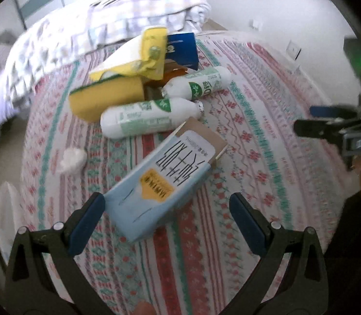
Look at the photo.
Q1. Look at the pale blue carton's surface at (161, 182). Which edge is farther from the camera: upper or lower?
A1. upper

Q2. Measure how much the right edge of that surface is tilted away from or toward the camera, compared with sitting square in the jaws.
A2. toward by 1°

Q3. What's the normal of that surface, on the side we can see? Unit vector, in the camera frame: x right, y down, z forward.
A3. [0.07, -0.37, -0.93]

